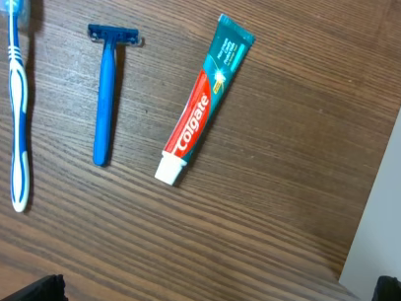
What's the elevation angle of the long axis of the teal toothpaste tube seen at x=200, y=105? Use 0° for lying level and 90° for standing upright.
4°
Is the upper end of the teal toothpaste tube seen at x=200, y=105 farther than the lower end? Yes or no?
yes
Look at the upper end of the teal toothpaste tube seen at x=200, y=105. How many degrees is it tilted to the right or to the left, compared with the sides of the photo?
right by 26°
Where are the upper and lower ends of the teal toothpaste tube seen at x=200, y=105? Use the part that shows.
x=240, y=23 and x=163, y=181
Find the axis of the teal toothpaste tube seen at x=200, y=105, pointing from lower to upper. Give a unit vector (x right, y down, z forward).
(0.43, -0.89, 0.15)
